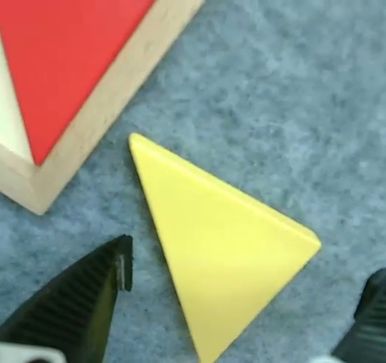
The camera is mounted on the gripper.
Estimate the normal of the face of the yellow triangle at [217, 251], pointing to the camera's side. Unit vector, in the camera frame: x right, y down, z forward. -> (0.05, 0.36, -0.93)
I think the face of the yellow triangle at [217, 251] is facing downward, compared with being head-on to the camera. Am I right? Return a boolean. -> True
